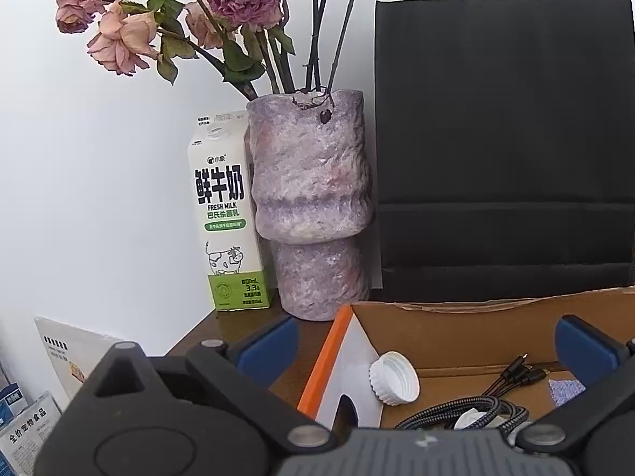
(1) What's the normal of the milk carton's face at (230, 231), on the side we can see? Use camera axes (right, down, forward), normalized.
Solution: x=-0.08, y=0.27, z=-0.96
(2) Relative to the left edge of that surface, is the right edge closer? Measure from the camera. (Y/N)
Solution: Y
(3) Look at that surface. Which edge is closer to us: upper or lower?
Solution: The upper edge
